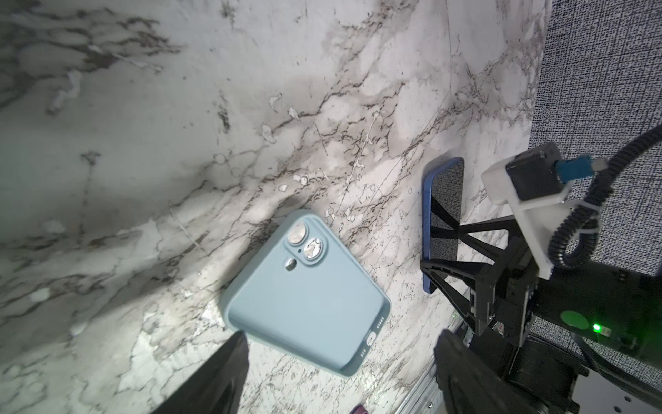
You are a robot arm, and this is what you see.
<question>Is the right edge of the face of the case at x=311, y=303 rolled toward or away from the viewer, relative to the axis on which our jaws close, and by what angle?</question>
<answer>away from the viewer by 39 deg</answer>
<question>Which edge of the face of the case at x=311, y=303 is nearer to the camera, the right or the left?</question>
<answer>the left edge</answer>
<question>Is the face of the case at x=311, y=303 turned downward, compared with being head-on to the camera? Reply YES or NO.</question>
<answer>YES</answer>
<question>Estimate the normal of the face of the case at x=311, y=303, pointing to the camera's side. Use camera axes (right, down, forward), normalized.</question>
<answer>x=0.61, y=0.21, z=-0.76</answer>
